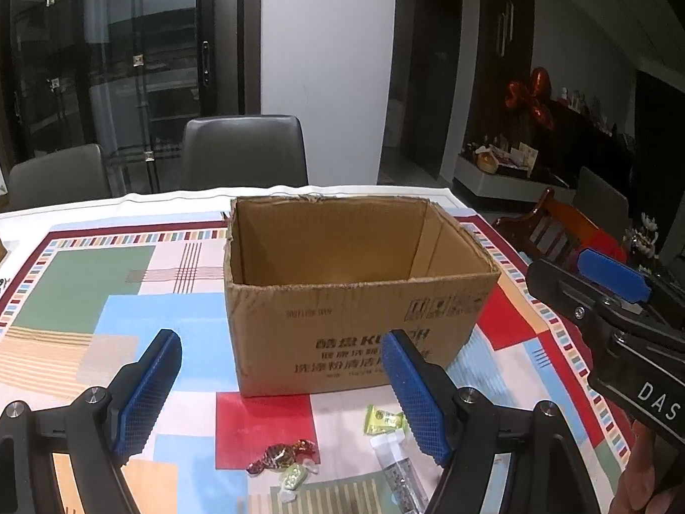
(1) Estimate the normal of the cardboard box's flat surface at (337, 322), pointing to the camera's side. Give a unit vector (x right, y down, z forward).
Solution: (0.22, 0.58, -0.78)
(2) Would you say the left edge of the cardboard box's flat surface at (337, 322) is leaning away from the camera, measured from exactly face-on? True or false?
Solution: False
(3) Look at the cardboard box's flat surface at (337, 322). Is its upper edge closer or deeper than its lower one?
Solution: Closer
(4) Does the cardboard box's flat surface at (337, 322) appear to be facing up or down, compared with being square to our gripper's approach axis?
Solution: Down
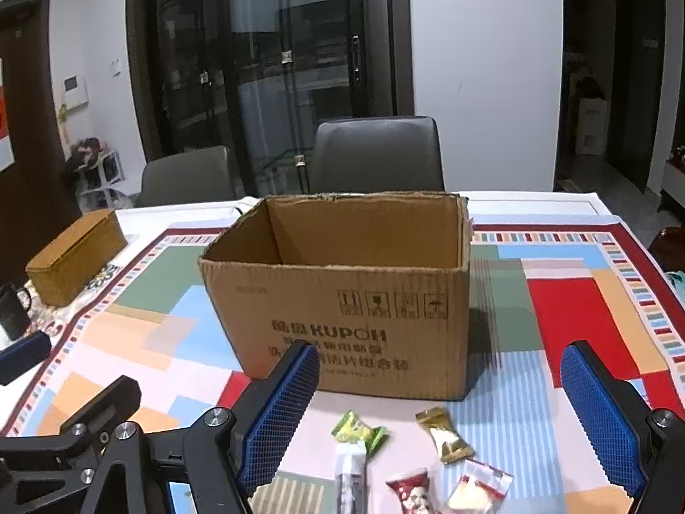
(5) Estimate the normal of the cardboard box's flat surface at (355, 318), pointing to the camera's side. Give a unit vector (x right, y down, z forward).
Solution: (-0.29, 0.53, -0.80)
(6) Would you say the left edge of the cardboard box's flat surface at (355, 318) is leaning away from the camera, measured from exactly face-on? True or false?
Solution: True
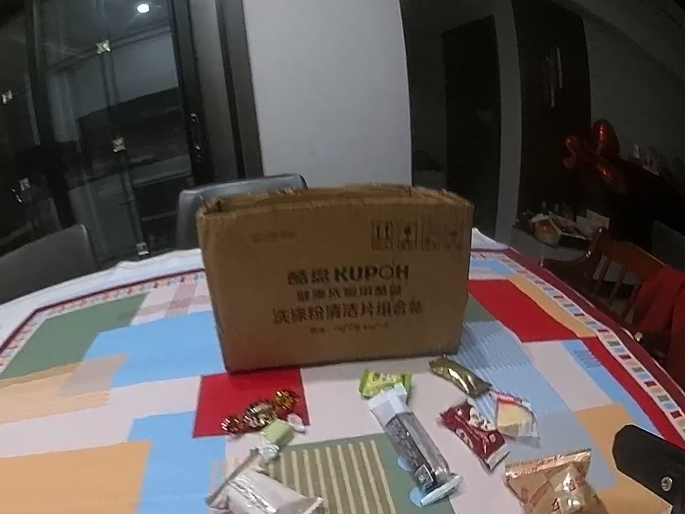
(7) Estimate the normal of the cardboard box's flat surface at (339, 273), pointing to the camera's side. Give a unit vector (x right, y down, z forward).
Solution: (0.17, 0.29, -0.94)
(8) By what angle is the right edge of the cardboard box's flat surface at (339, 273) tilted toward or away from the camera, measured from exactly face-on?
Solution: Away by 10 deg
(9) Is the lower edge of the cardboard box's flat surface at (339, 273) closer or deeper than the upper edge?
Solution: Deeper
